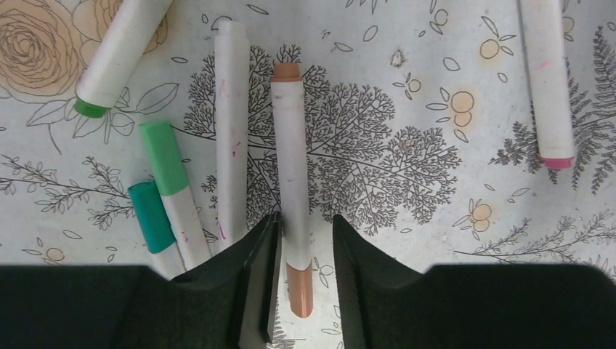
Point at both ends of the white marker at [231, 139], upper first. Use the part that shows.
[232, 21] and [231, 248]
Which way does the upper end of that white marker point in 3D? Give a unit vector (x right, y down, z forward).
x=0.09, y=-0.94, z=-0.34
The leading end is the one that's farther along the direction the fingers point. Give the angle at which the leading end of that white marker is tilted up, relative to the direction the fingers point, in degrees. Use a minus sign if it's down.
60
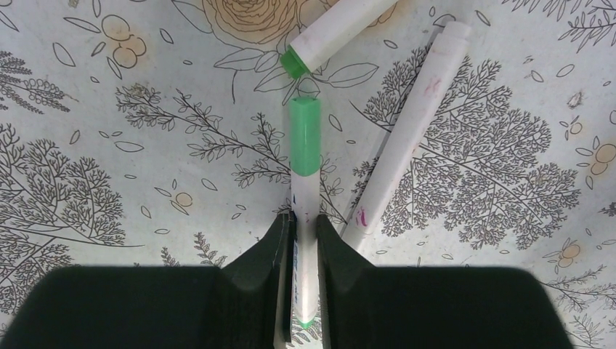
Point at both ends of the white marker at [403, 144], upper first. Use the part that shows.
[462, 23] and [351, 247]
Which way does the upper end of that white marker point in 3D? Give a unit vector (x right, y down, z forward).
x=0.33, y=-0.86, z=-0.39
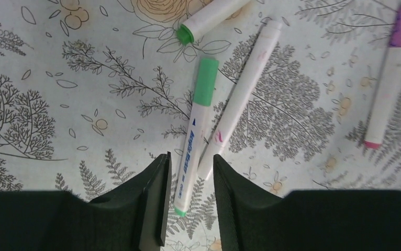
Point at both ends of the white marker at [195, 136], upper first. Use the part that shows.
[210, 58] and [179, 215]
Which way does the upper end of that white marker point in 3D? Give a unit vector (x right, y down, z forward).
x=0.19, y=-0.94, z=-0.28
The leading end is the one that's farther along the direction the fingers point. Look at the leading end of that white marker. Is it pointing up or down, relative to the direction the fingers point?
up
